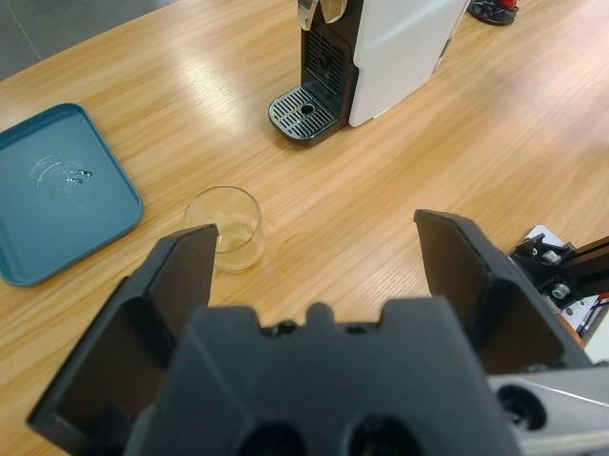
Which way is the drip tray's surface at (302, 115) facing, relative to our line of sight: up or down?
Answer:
Up.
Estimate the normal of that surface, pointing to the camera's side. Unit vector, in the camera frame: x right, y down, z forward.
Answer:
(0.06, -0.37, -0.93)
